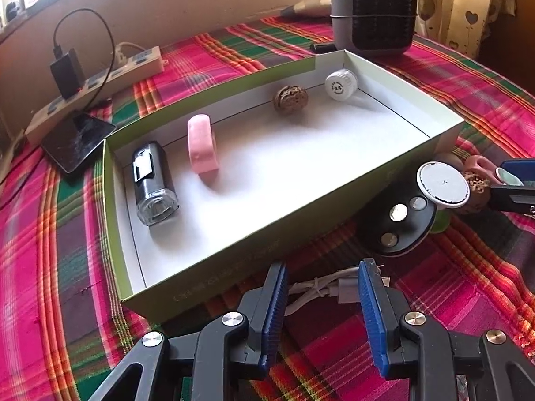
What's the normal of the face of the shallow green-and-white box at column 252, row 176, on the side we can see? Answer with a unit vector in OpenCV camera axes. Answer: (-0.12, -0.61, -0.78)
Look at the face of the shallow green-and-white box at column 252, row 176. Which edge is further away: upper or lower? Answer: The upper edge
